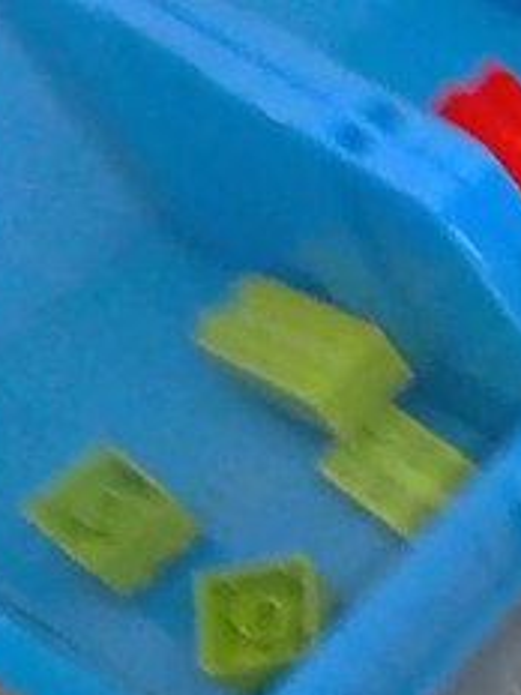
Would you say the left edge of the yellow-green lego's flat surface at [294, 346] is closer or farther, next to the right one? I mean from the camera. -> farther
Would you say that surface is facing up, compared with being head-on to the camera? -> yes
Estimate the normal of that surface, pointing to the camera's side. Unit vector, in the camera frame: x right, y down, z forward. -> (-0.53, -0.61, -0.59)
